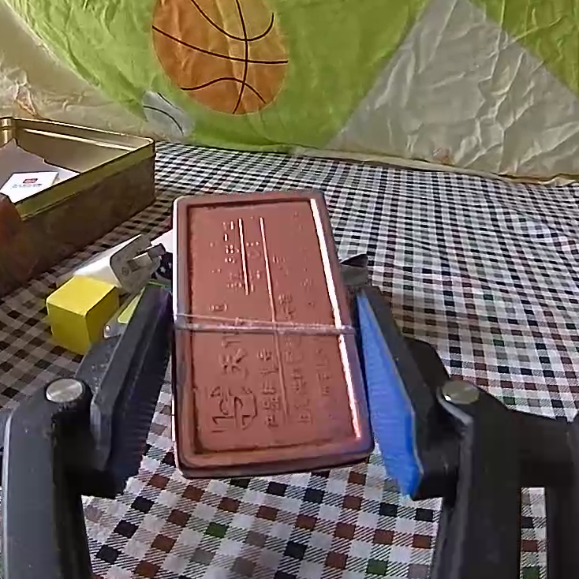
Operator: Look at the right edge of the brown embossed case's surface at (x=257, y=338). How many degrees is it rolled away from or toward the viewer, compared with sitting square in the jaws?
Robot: 0°
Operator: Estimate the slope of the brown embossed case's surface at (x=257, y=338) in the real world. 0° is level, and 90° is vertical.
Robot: 31°
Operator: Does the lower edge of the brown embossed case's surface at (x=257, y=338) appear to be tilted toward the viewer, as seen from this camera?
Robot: yes
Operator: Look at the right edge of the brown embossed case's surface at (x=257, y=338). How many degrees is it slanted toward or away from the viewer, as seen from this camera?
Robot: 0°
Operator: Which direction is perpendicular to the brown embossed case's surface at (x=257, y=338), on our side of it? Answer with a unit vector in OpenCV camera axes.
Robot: x=0.05, y=-0.46, z=-0.89
